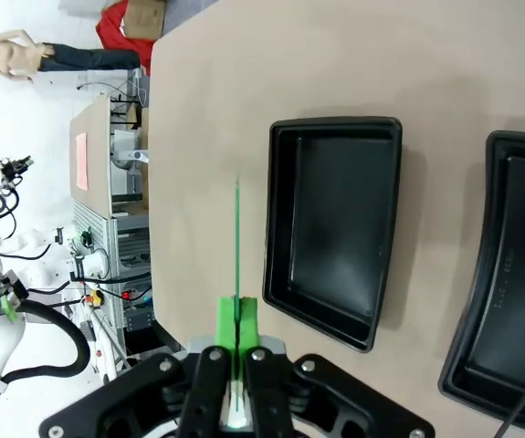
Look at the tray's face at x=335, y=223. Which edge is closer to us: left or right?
Right
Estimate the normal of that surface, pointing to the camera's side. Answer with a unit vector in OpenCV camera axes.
(-0.74, 0.09, -0.66)
